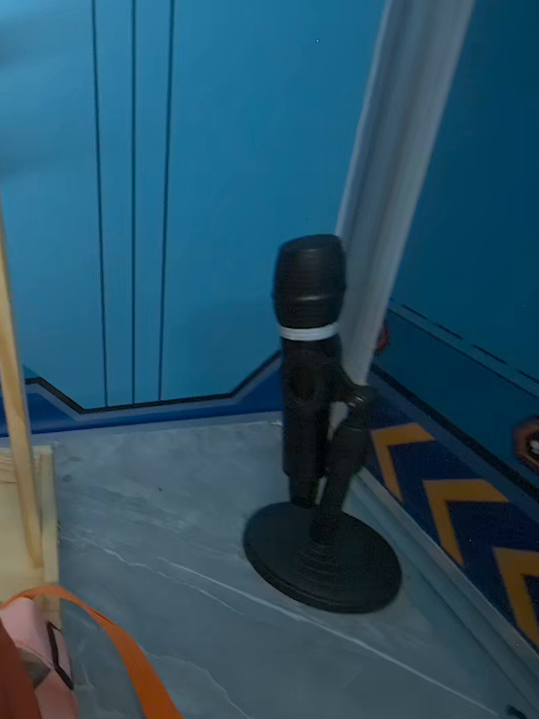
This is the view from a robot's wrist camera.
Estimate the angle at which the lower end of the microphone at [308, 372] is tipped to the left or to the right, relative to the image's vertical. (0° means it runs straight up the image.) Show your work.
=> Ends: lower [303, 506]; upper [313, 235]
Result: Left by 2 degrees
